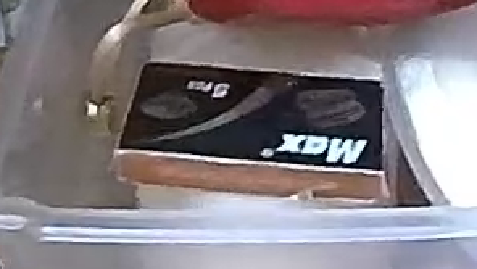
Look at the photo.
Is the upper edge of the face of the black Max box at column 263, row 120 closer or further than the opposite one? Further.
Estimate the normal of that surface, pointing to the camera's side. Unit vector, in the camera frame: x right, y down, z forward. [-0.01, -0.74, -0.68]
